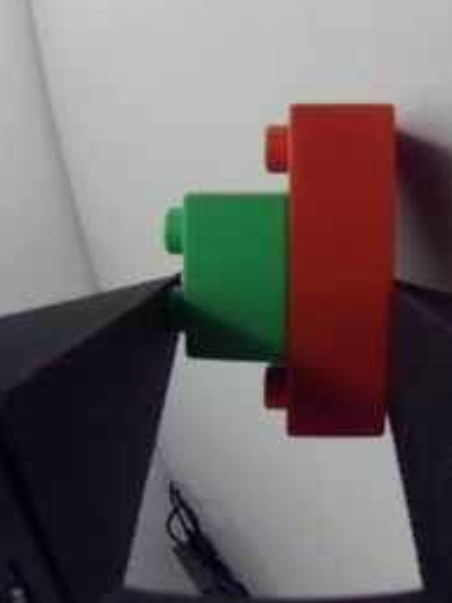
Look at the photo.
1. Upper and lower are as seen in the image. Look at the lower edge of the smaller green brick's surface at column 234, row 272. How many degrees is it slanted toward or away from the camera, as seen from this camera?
away by 3 degrees
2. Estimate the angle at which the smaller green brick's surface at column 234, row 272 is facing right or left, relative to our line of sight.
left by 7 degrees
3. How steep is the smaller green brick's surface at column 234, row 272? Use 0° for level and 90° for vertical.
62 degrees
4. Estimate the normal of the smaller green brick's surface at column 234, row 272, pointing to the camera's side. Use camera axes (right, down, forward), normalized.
x=-0.13, y=0.11, z=-0.99
